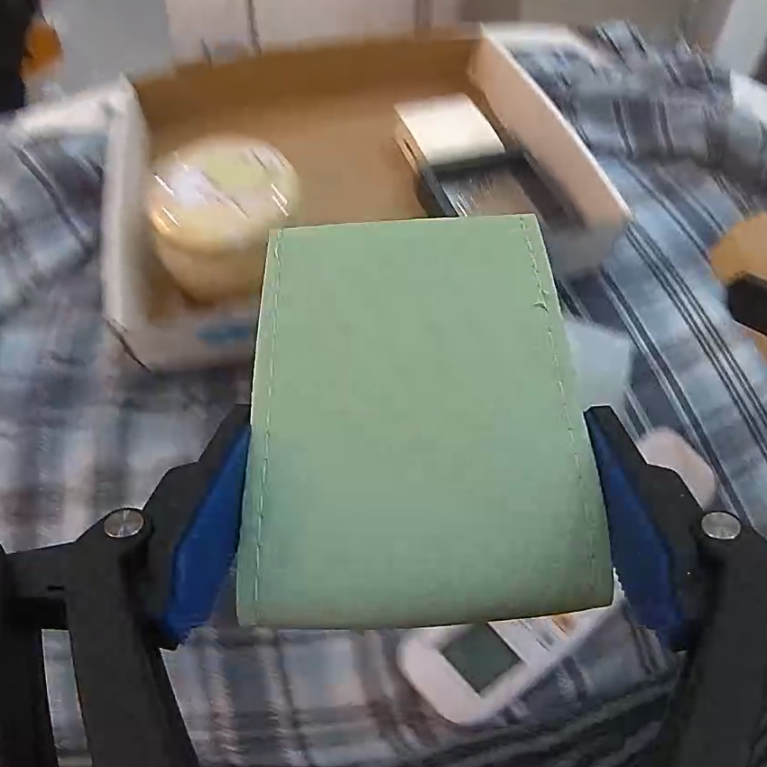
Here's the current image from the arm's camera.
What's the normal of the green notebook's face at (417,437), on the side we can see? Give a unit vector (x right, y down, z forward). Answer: x=-0.07, y=-0.43, z=-0.90
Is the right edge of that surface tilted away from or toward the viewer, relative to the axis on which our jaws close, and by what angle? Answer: toward by 1°
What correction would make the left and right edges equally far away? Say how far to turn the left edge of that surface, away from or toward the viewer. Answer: turn it toward the viewer by 1°
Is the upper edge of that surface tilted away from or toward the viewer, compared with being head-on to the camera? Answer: away
